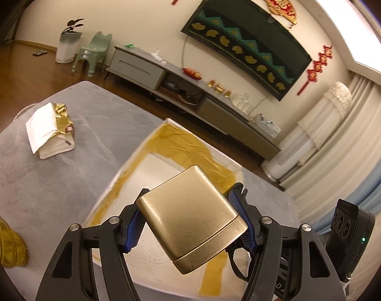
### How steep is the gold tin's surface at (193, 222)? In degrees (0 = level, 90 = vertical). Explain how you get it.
Normal (right, down, forward): x=0.00, y=-0.58, z=-0.81
Up: x=0.51, y=-0.66, z=-0.56
Result: 33 degrees

